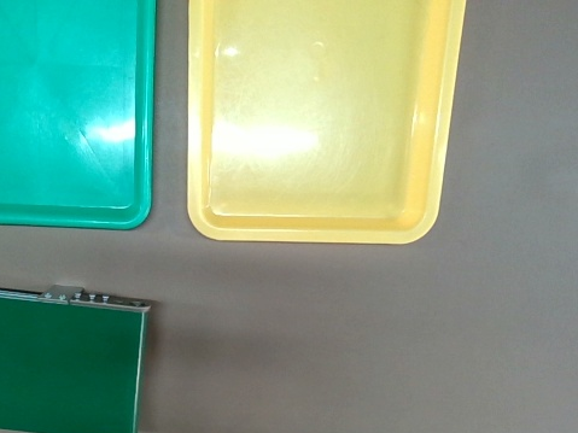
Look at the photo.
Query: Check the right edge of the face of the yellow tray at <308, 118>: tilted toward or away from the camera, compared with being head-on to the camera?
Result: away from the camera
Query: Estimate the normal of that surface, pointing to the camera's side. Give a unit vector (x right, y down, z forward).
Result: (0.17, 0.07, -0.98)
